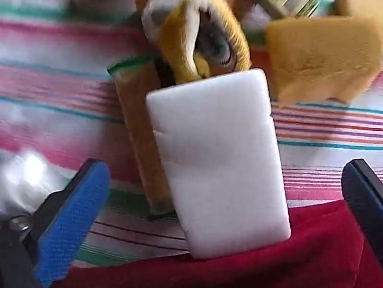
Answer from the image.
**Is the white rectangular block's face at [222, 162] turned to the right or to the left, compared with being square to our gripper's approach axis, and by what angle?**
to the right by 1°

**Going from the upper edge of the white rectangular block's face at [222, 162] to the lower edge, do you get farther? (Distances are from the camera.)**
yes

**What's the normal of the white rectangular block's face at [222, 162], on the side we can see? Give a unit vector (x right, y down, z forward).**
[-0.09, 0.25, -0.96]

